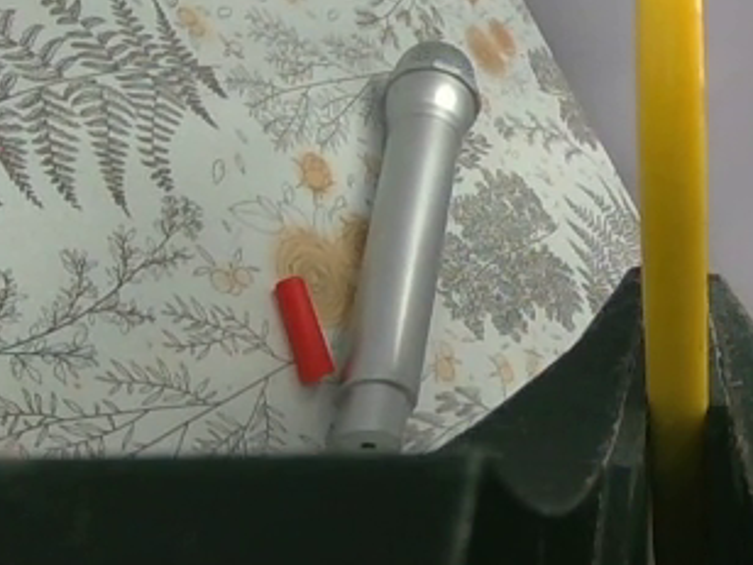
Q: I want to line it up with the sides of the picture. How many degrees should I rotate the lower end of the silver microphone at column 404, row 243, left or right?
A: turn it right by 9°
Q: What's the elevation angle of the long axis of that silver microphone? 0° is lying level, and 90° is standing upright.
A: 2°
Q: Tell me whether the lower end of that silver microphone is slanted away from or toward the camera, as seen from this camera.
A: toward
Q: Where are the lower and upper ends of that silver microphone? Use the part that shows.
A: column 370, row 454 and column 436, row 41
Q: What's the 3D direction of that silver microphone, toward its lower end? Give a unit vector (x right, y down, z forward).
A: x=-0.12, y=0.76, z=-0.63
